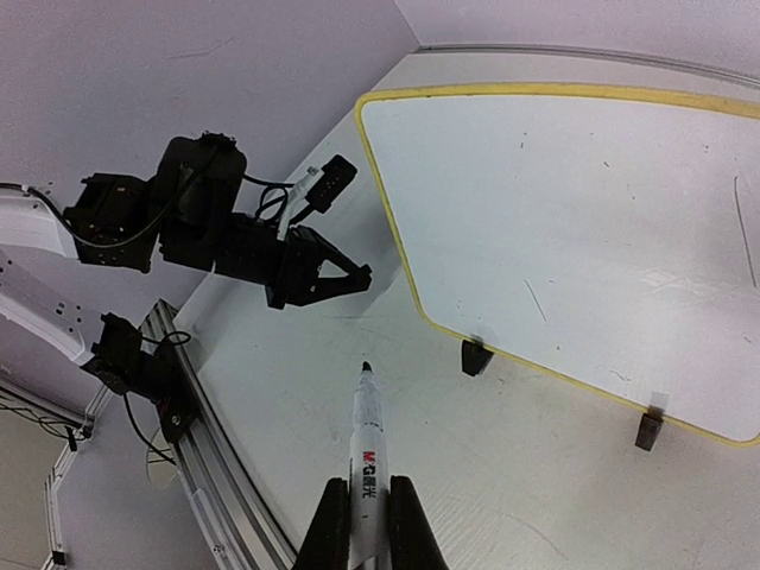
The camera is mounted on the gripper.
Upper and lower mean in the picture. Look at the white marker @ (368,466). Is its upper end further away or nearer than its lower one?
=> further away
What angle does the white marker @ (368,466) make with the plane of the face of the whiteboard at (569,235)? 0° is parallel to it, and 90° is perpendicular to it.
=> 41 deg
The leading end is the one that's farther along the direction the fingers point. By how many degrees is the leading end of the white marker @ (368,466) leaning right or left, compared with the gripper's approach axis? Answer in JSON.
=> {"direction": "left", "degrees": 1}
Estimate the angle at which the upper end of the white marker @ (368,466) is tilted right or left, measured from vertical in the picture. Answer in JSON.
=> {"direction": "left", "degrees": 1}
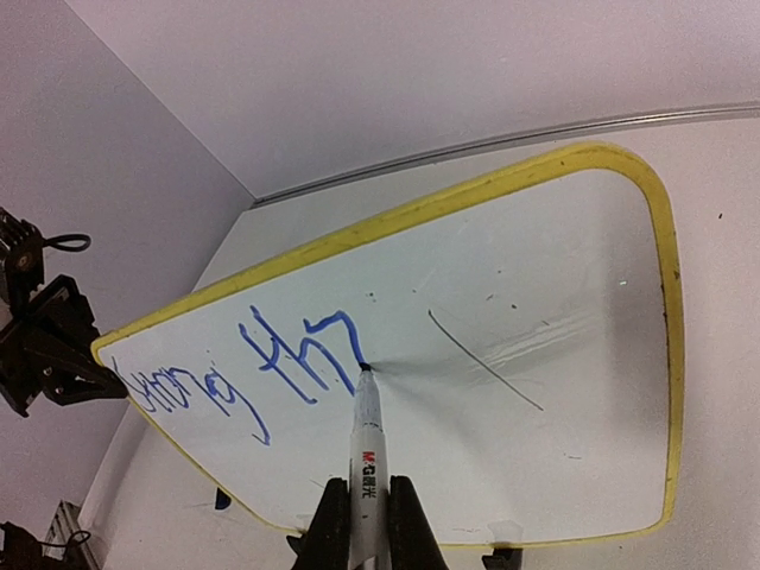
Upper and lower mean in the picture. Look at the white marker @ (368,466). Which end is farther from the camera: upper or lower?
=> upper
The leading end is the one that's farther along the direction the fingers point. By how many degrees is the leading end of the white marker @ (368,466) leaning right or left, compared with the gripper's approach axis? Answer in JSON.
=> {"direction": "left", "degrees": 1}
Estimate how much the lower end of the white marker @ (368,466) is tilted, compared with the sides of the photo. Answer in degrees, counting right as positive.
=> 1
